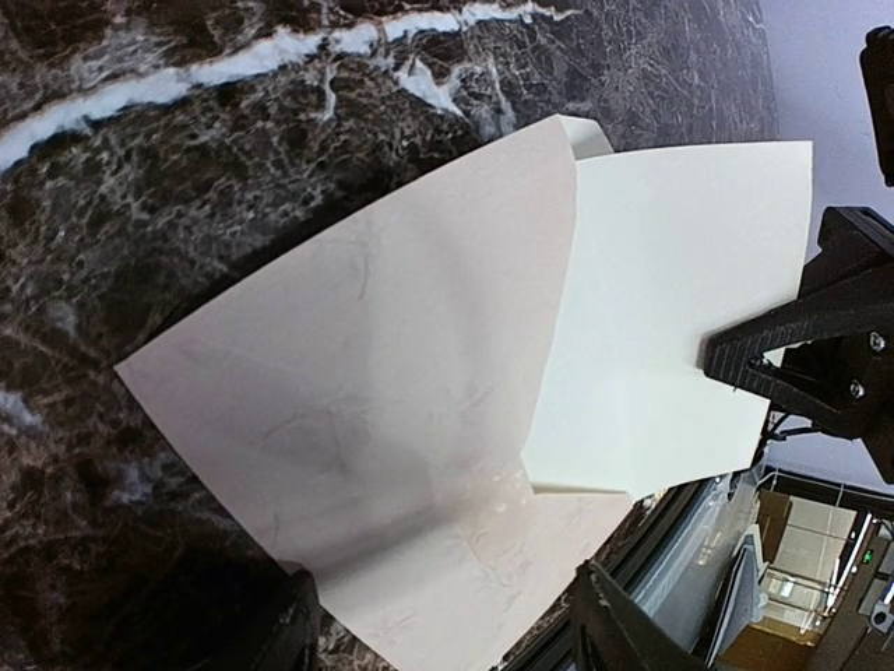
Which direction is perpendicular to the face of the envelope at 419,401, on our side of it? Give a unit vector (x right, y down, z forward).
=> x=0.67, y=0.15, z=-0.73
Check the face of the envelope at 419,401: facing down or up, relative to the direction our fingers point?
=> Up
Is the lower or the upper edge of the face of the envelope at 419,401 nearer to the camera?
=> The upper edge
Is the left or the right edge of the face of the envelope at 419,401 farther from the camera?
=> The right edge
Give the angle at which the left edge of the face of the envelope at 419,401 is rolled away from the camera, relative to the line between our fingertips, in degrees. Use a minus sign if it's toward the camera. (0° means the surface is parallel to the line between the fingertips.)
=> -41
